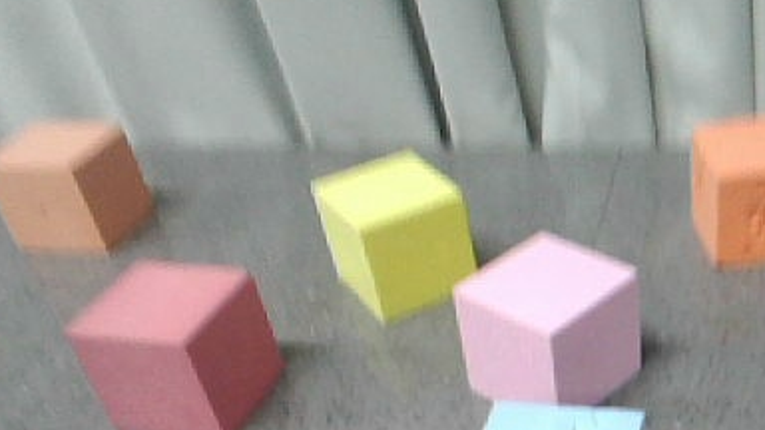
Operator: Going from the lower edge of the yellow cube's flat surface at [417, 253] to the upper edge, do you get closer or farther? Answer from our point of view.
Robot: closer
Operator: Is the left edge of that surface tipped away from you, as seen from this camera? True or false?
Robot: false
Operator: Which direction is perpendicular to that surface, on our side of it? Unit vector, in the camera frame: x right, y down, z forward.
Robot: x=0.37, y=0.35, z=-0.86
